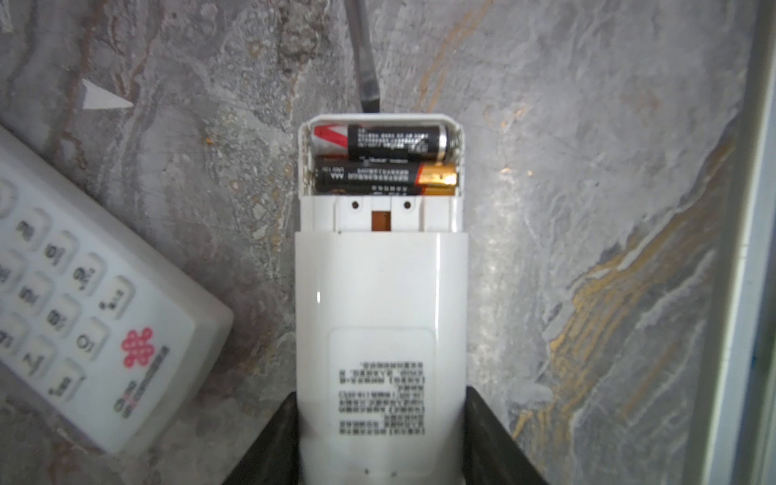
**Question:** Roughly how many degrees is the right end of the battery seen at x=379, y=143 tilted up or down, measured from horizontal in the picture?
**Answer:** Down by 2 degrees

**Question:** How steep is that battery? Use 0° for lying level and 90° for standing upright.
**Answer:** 4 degrees

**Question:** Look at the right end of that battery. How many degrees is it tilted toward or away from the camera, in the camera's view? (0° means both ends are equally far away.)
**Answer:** Away from the camera by 1 degree

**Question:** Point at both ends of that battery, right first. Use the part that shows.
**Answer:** x=447, y=145 and x=311, y=141

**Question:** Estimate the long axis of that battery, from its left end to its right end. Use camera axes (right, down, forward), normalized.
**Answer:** (1.00, 0.02, 0.06)

